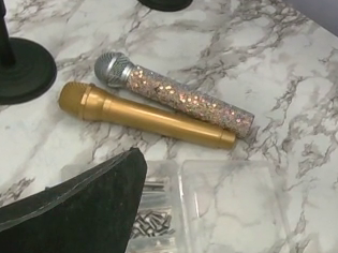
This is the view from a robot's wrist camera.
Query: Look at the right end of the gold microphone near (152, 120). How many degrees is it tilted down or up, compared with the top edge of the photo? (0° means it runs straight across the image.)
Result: 15 degrees down
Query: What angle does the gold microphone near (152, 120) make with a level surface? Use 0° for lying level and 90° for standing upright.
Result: 5 degrees
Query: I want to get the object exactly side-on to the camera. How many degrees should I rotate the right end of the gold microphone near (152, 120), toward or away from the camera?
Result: 0 degrees
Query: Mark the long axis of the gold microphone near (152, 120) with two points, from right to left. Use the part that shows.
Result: (234, 142) and (60, 94)
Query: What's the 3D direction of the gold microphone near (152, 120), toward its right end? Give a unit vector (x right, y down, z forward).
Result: x=0.96, y=0.28, z=0.03
